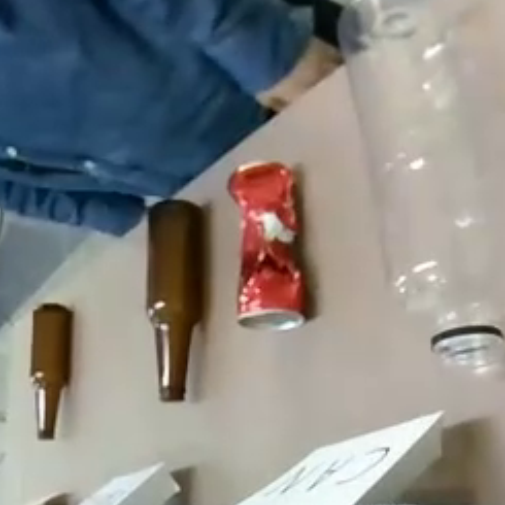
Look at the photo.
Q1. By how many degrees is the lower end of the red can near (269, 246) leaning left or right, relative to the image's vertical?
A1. right by 3 deg

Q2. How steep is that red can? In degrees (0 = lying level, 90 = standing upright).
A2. 3 deg

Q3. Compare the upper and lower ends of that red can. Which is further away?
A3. upper

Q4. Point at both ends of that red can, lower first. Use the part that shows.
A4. (273, 329) and (264, 164)

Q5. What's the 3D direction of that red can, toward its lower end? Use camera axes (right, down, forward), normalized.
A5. (0.03, 0.89, -0.46)

